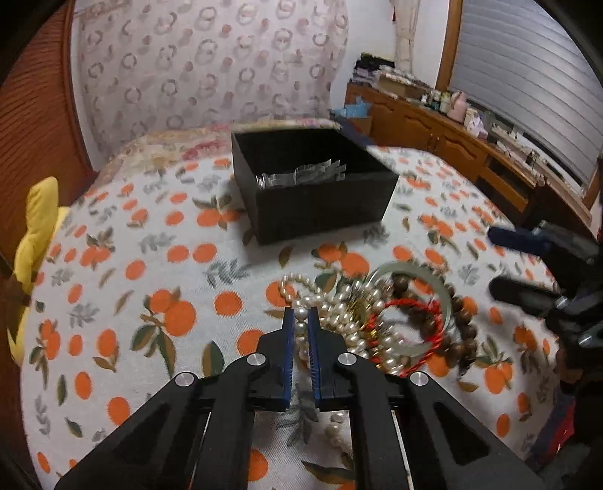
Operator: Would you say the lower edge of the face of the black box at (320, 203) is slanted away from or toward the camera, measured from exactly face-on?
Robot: away from the camera
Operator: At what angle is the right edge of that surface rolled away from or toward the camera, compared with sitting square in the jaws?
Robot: away from the camera by 21°
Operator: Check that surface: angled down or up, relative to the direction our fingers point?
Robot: down
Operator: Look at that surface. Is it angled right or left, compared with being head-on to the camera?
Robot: right
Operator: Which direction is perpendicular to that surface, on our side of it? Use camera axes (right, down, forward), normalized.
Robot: x=0.37, y=0.70, z=-0.61
